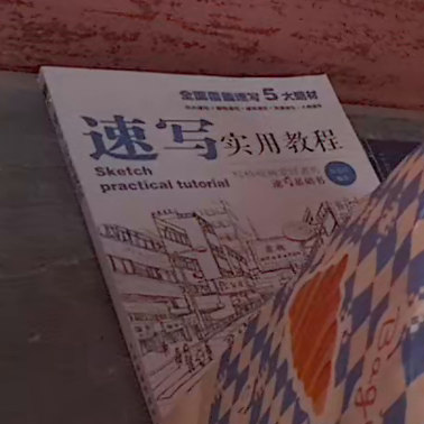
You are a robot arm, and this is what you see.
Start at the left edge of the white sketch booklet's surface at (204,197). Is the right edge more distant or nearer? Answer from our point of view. More distant.
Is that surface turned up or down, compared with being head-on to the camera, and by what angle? 42° up.
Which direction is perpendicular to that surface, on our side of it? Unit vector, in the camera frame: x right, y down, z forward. (0.23, -0.64, -0.73)
